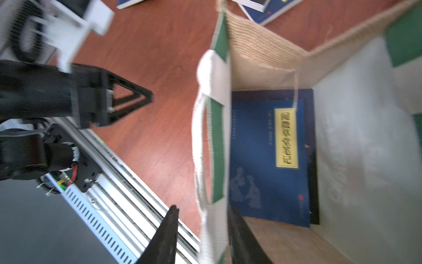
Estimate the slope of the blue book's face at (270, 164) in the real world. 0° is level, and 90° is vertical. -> 3°
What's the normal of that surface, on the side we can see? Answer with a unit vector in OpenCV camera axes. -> (-0.16, -0.10, -0.98)
